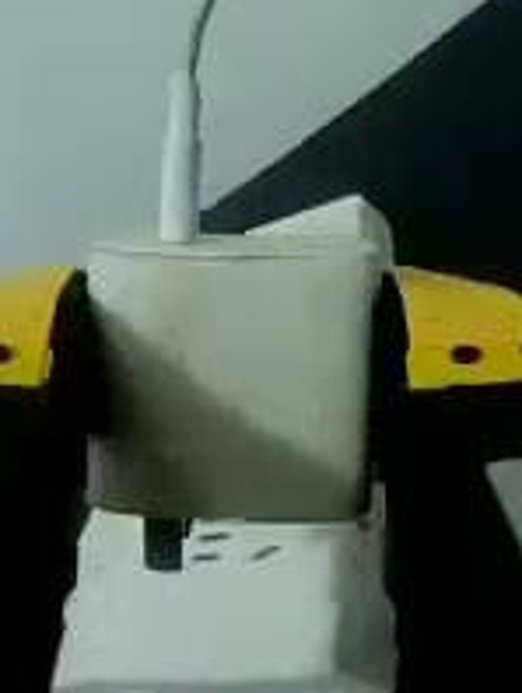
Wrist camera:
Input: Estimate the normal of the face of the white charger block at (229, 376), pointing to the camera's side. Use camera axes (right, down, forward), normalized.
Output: (-0.09, 0.25, -0.96)
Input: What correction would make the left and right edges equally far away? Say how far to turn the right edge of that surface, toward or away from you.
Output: Turn it away from me by 8 degrees.
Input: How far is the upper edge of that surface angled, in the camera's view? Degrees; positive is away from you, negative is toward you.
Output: -17
